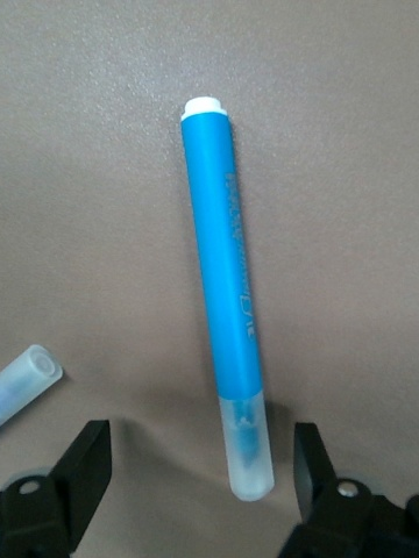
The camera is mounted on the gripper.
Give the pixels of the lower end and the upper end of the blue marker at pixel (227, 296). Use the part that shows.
(255, 500) and (200, 97)
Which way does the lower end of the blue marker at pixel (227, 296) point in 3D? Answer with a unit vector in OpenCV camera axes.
[0.14, 0.99, 0.06]
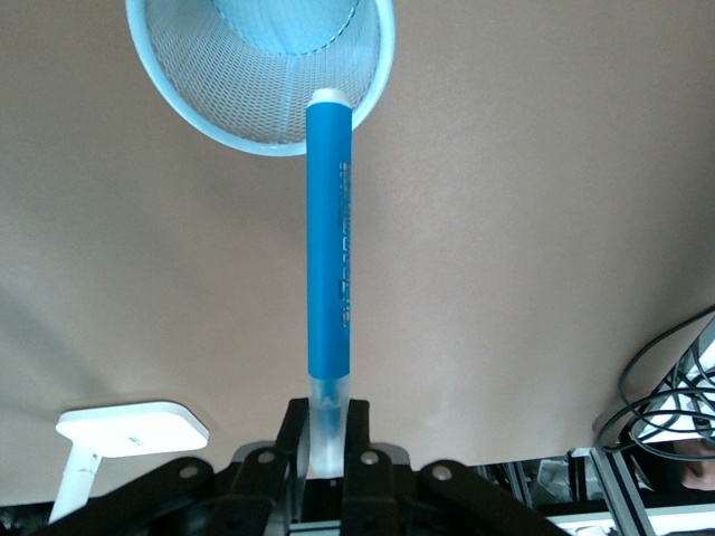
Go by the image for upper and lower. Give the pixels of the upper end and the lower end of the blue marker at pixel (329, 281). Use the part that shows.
(327, 89) and (331, 477)
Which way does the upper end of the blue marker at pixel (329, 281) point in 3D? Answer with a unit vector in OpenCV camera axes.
[0.00, -0.99, -0.16]
